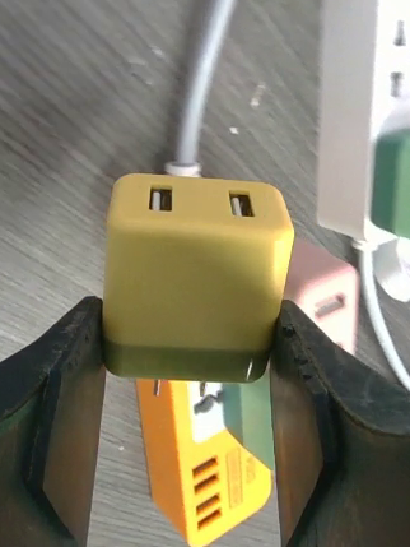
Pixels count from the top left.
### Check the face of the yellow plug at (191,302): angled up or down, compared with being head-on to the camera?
down

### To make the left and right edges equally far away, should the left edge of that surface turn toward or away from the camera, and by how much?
0°

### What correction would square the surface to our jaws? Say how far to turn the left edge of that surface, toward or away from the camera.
0°

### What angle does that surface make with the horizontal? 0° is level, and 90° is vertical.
33°

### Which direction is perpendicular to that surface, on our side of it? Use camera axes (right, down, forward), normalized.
x=0.03, y=0.54, z=-0.84

